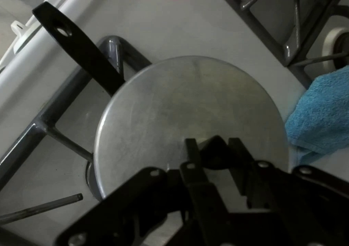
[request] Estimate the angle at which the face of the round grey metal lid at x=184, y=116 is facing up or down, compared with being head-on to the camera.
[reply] 7° up
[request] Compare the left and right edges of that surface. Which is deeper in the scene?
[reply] the right edge
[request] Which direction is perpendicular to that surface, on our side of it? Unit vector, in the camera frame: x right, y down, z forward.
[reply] (0.26, -0.10, -0.96)
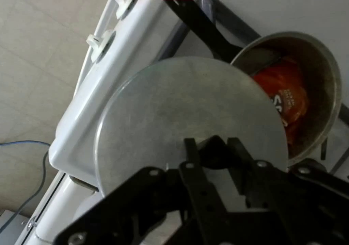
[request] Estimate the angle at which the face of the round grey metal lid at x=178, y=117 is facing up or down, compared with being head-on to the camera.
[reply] 7° up
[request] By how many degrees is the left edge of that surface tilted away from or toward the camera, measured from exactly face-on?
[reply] 10° toward the camera
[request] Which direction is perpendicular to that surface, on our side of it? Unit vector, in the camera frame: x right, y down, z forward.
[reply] (0.16, -0.10, -0.98)
